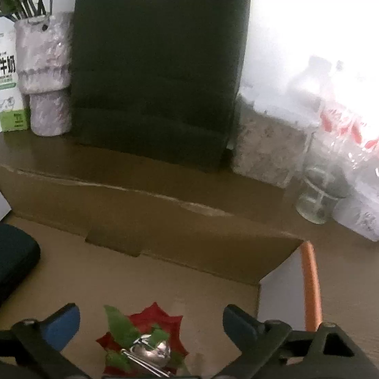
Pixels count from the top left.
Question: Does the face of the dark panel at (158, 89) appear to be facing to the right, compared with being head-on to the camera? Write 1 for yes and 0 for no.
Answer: 0

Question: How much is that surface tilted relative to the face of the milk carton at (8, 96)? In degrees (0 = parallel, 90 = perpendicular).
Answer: 17 degrees

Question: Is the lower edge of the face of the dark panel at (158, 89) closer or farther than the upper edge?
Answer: farther

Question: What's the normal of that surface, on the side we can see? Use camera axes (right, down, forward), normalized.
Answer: [-0.28, 0.49, -0.83]

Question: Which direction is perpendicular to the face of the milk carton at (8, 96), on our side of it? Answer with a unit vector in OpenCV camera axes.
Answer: [0.00, 0.55, -0.83]

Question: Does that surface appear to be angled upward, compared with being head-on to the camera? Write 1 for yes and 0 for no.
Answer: 0

